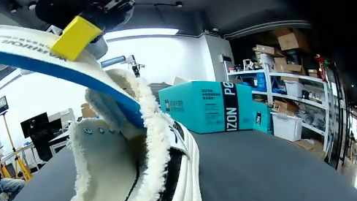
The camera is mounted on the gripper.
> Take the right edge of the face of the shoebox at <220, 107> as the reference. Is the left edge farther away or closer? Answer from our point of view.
Closer
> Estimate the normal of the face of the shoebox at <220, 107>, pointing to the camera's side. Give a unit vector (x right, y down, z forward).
(0.37, -0.02, -0.93)
